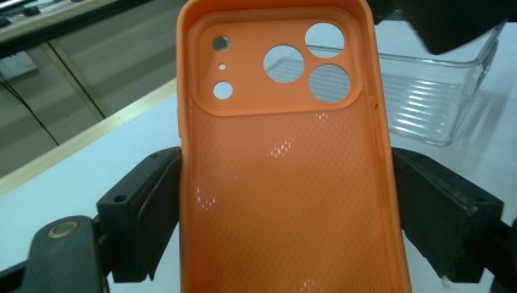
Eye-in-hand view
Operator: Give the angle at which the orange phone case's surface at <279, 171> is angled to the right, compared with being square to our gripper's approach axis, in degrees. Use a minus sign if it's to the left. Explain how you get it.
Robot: Normal (right, down, forward): (0.00, -0.16, -0.99)
Fingers: (0.00, -0.32, 0.95)
Result: 0
